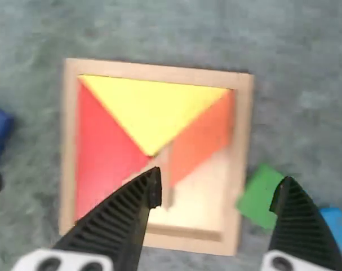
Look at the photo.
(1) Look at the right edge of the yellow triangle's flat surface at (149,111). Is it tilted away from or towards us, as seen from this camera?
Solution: Towards us.
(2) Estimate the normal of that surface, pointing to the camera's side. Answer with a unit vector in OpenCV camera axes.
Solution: x=-0.08, y=0.05, z=-1.00
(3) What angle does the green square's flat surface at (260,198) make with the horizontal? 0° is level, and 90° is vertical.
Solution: 3 degrees.
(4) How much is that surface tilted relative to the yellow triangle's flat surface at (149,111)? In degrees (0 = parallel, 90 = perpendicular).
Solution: 2 degrees.
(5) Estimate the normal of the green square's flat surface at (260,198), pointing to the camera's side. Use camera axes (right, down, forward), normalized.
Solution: x=-0.08, y=0.01, z=-1.00
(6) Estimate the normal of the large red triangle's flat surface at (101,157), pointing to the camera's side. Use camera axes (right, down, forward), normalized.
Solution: x=-0.09, y=0.07, z=-0.99
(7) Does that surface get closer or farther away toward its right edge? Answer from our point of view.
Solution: Closer.
